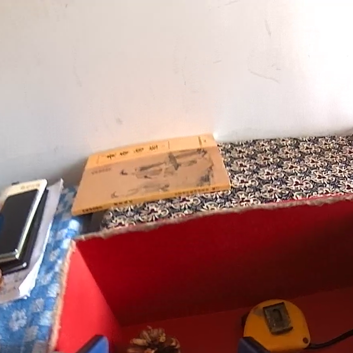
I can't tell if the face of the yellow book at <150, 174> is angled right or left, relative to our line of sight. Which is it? left
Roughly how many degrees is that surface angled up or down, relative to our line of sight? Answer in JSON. {"direction": "up", "degrees": 57}
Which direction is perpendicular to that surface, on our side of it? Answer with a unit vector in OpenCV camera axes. (-0.16, -0.82, -0.56)
